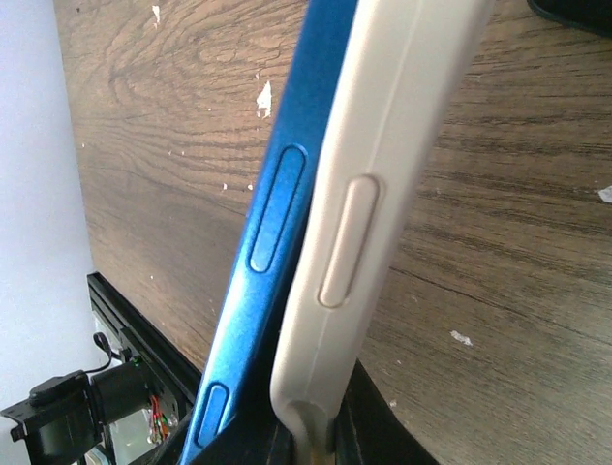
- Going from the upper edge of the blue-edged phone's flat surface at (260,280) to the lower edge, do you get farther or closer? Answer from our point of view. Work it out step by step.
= Normal (right, down, forward): [-0.28, 0.24, -0.93]
Result: farther
